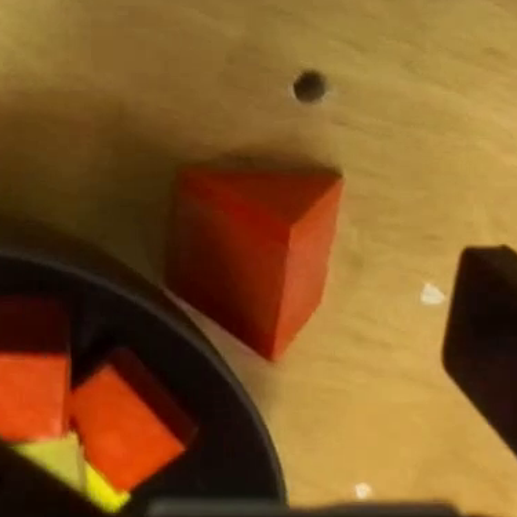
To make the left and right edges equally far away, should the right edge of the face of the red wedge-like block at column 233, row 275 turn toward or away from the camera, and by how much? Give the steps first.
Normal (right, down, forward): x=-0.75, y=0.20, z=-0.63
Result: turn it away from the camera by 51°
